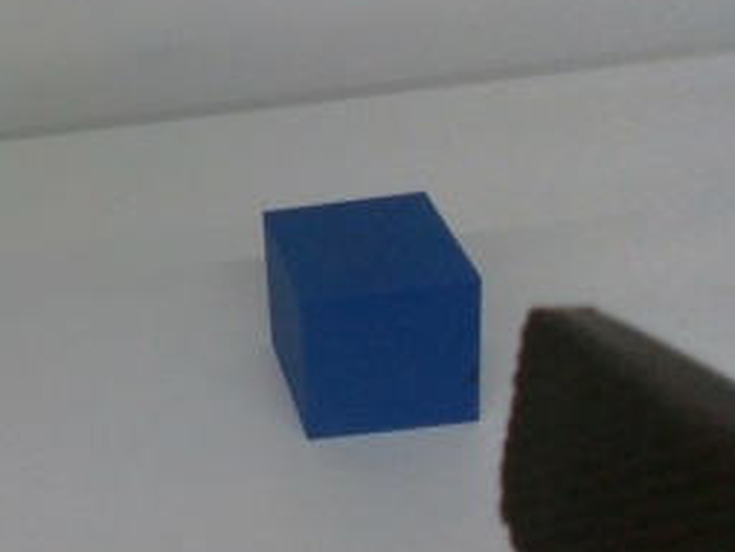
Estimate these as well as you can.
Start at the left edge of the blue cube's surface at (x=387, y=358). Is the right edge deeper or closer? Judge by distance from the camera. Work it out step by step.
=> Normal (right, down, forward): [0.22, 0.54, -0.81]
Result: Deeper.
